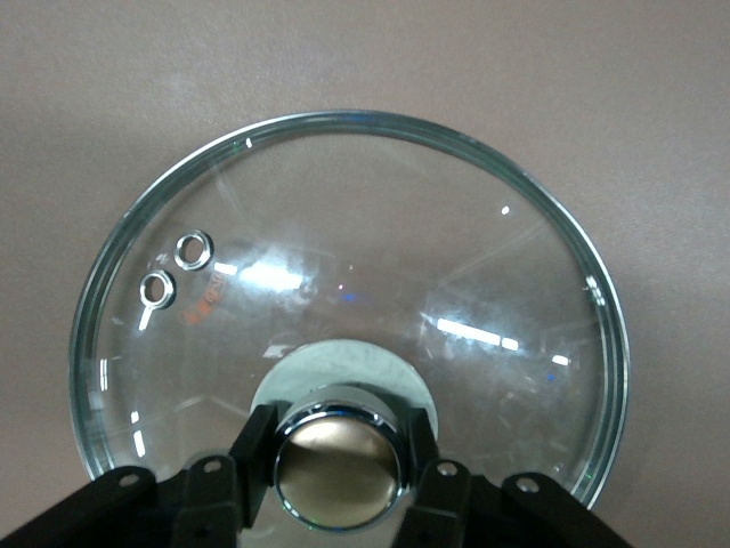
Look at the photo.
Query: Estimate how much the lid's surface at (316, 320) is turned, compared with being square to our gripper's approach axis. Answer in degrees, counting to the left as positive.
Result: 2
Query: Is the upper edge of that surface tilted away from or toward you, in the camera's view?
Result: Toward me.
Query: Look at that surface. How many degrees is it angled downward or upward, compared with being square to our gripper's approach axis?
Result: 6° downward.
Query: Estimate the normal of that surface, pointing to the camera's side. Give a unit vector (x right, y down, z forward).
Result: (-0.05, 0.18, -0.98)
